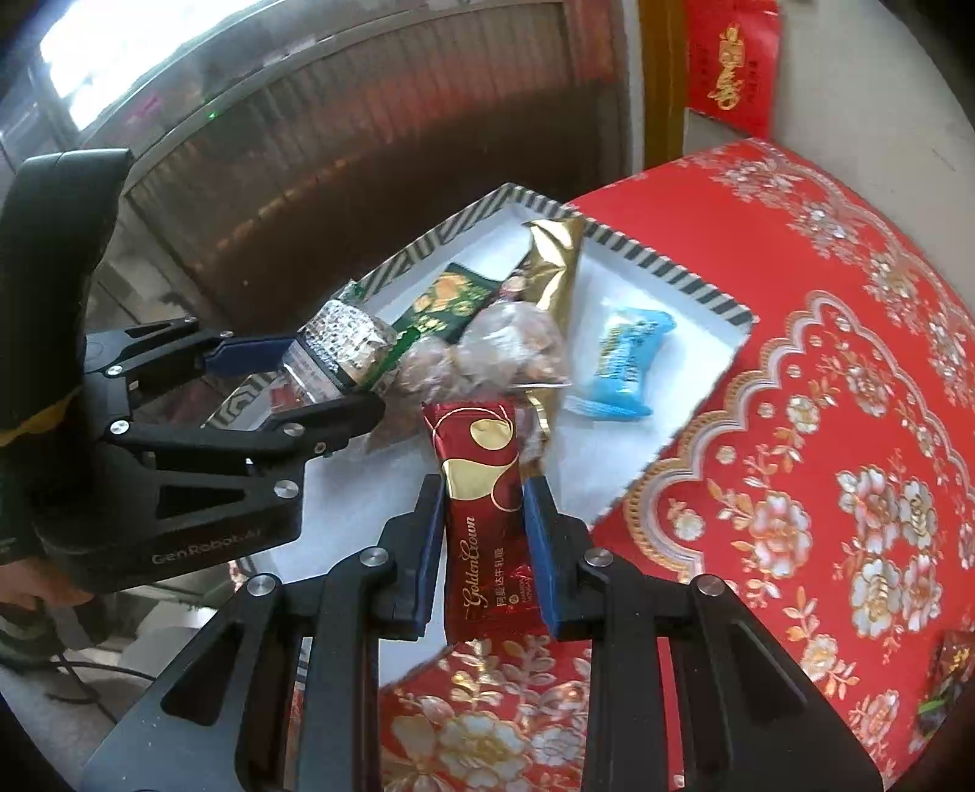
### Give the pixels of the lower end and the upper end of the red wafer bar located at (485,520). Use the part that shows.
(496,641) and (473,398)

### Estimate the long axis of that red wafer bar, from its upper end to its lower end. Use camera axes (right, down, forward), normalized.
(0.09, 0.91, -0.40)

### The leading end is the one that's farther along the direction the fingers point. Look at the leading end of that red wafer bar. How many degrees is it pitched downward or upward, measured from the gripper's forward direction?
52° upward.

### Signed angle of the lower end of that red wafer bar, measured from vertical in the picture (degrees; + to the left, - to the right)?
-5

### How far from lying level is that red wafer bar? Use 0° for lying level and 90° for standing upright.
6°.

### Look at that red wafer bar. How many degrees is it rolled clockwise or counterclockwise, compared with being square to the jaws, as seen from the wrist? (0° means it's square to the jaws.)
7° counterclockwise.

